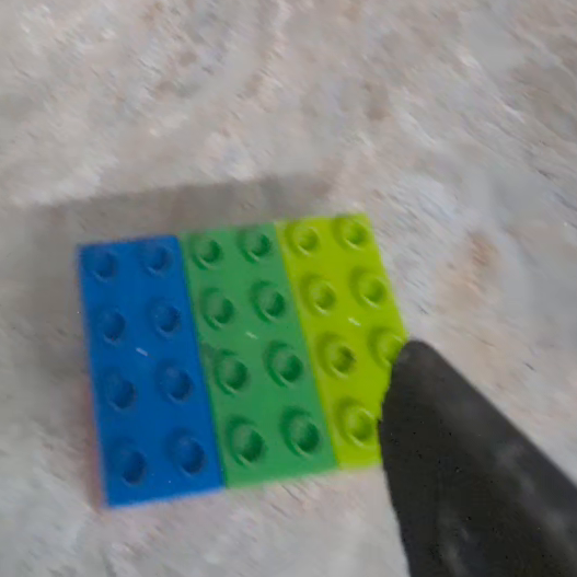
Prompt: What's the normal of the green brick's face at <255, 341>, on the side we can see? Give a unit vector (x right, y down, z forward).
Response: [0.26, -0.27, -0.93]

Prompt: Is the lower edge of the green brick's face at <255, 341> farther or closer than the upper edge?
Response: Closer

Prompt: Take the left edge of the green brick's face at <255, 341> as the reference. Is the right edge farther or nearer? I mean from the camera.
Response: Farther

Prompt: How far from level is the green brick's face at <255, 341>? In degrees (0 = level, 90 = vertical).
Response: 3 degrees

